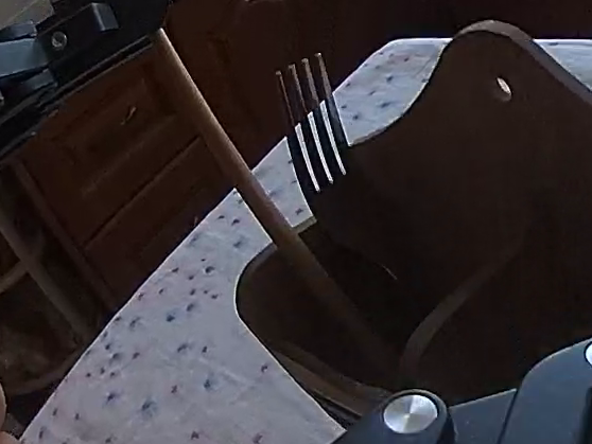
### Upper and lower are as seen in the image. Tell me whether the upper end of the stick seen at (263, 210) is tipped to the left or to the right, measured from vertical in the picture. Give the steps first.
Ends: upper (153, 33); lower (399, 370)
Result: To the left

